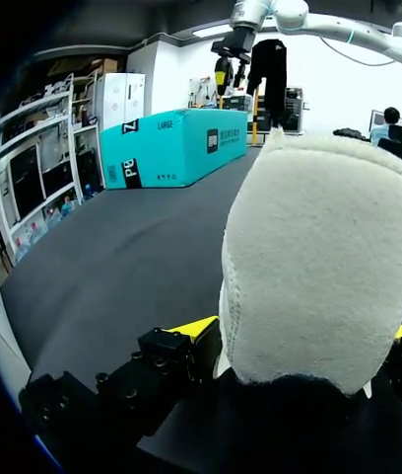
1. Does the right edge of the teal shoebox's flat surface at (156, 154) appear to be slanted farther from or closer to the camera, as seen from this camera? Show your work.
Normal (right, down, forward): (-0.43, 0.53, -0.73)
Result: closer
